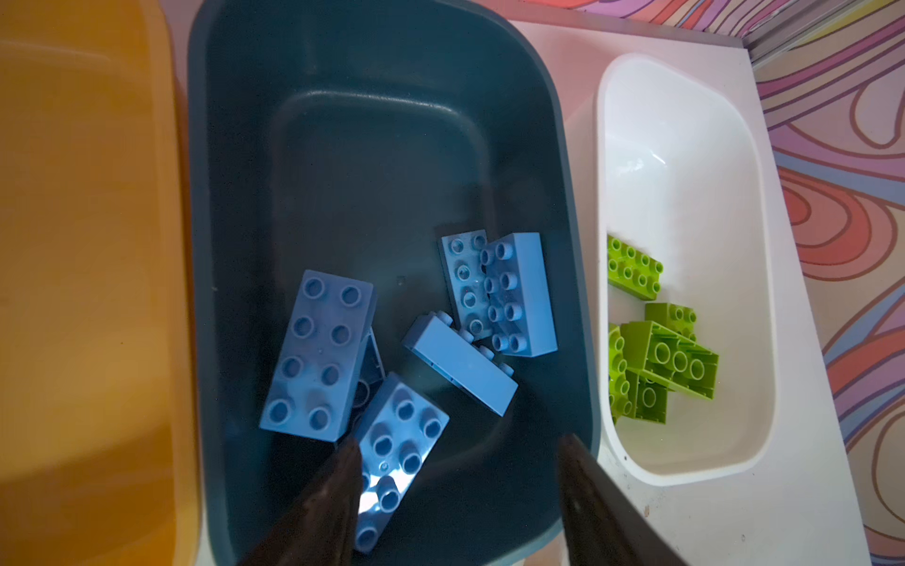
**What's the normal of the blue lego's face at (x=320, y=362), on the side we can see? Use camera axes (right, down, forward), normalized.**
x=0.17, y=-0.16, z=-0.97

